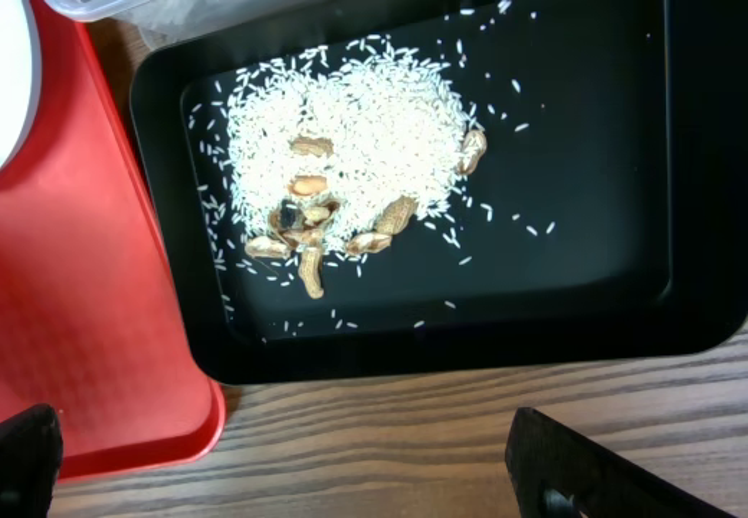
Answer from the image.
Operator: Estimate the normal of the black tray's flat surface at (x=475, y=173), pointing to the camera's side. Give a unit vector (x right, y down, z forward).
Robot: x=-0.04, y=0.24, z=-0.97
